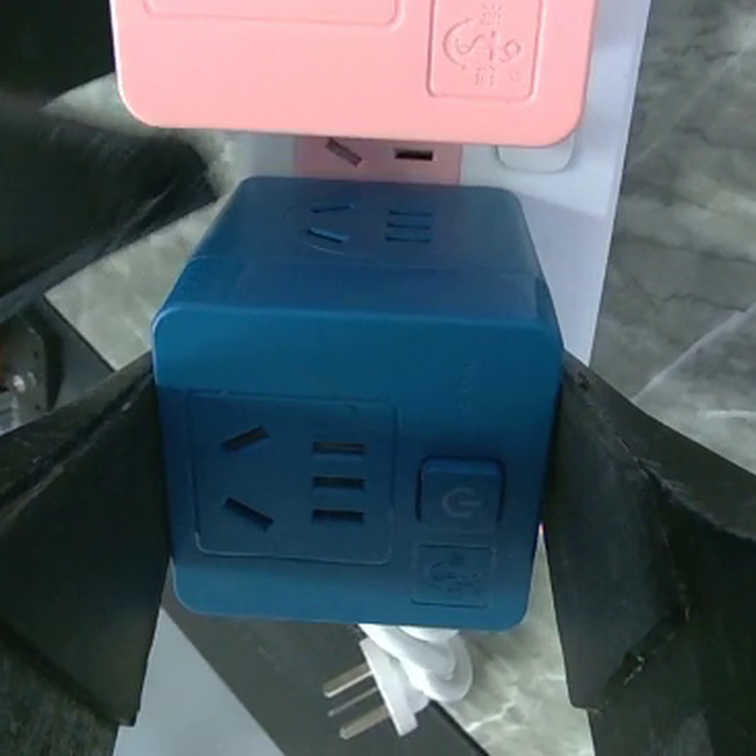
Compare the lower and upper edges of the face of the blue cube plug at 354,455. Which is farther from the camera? Lower
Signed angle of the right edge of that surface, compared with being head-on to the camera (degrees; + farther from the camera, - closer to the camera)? -7
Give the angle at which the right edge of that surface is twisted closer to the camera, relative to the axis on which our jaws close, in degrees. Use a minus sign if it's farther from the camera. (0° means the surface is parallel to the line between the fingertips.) 3
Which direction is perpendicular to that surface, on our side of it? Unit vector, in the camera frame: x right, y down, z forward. (-0.07, 0.50, -0.86)
